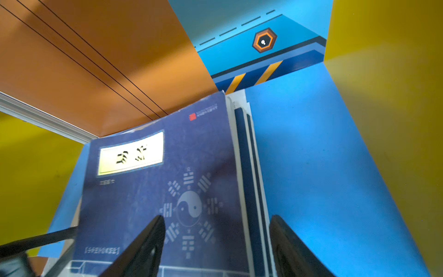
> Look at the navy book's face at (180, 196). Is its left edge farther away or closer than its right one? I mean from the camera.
Farther away.
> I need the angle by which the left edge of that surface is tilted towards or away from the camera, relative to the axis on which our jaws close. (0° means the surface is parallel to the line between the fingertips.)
Away from the camera by 27°.
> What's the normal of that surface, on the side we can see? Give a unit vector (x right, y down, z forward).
[-0.42, -0.31, -0.85]
